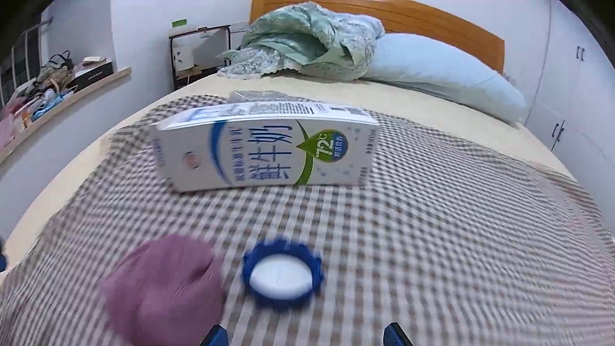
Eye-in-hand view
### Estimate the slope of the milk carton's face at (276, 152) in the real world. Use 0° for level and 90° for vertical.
86°.

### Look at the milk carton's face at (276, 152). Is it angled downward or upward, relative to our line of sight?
Downward.

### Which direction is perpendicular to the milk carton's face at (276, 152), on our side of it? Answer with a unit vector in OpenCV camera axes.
(0.09, 0.46, -0.88)

